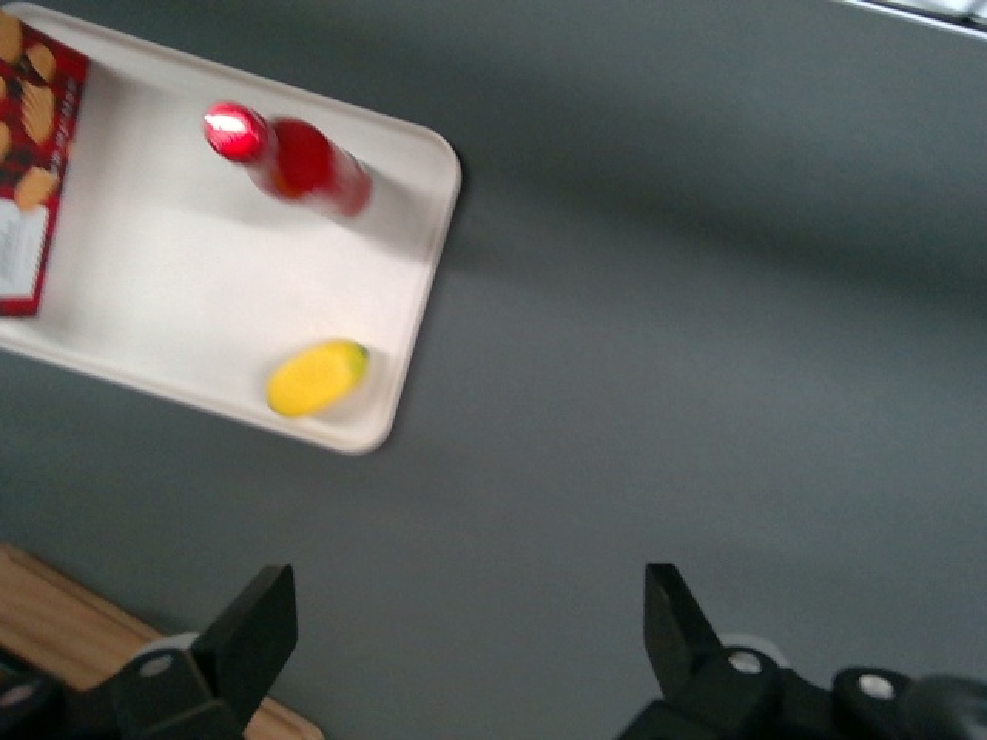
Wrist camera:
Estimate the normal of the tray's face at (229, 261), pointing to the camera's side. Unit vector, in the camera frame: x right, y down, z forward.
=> [-0.04, 0.13, -0.99]
